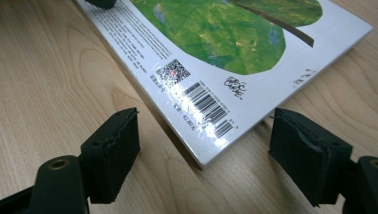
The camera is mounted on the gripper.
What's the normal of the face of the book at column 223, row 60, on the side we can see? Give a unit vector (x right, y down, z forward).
(-0.09, -0.39, -0.92)
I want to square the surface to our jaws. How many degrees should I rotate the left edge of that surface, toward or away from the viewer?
turn it toward the viewer by 6 degrees
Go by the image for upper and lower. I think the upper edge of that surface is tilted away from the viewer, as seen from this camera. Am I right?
yes
